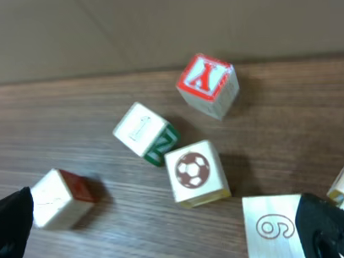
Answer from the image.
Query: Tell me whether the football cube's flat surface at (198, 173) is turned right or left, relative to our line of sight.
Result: left
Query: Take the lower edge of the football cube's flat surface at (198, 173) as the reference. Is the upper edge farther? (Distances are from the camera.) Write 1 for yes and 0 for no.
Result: 1
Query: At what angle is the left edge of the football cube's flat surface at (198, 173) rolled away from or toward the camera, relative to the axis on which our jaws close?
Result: away by 21 deg
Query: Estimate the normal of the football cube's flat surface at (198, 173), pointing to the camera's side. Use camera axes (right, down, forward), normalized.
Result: [-0.34, -0.33, -0.88]
